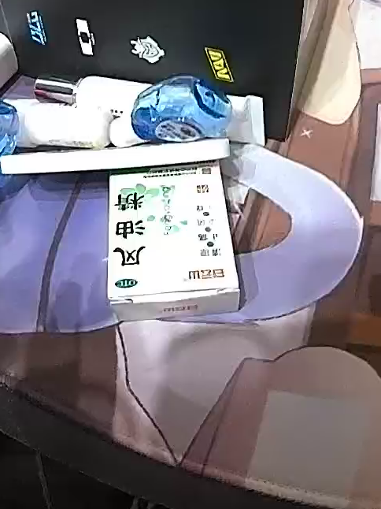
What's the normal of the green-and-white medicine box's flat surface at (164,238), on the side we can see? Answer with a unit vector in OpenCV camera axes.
x=-0.04, y=-0.51, z=-0.86

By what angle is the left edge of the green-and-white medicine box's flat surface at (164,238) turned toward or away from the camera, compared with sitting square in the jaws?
away by 2°

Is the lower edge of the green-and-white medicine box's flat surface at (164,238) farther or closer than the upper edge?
closer

